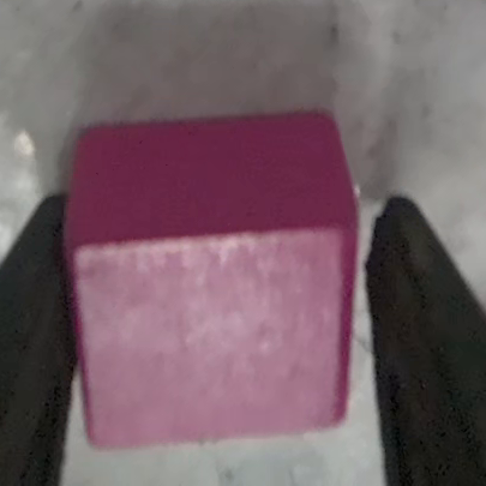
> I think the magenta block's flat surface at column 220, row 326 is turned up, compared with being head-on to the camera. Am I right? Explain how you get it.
Normal (right, down, forward): x=0.09, y=0.70, z=-0.71
Result: no
